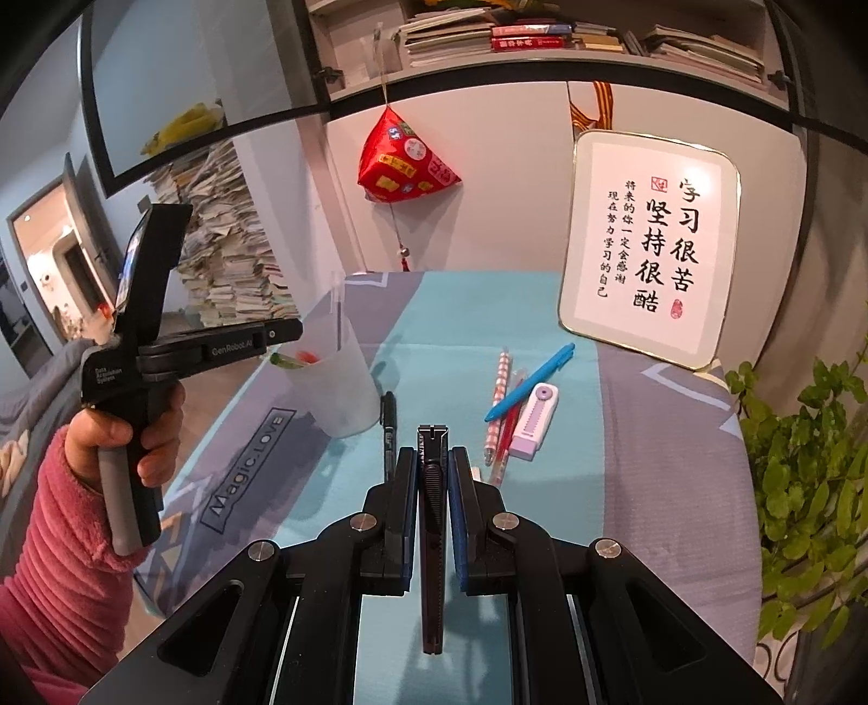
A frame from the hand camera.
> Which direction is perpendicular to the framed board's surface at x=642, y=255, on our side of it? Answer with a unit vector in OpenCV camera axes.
(-0.61, 0.21, -0.77)
